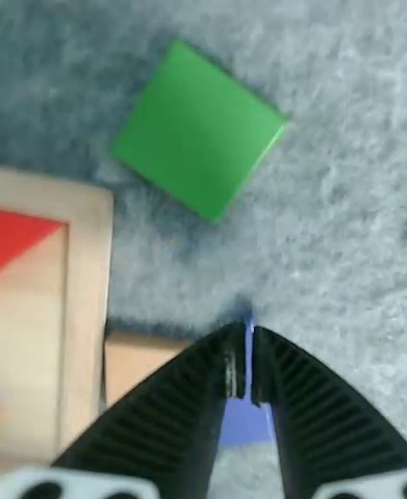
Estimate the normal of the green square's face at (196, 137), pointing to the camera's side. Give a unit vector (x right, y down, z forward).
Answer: [-0.17, 0.32, -0.93]
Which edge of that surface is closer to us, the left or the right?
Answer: The right edge.
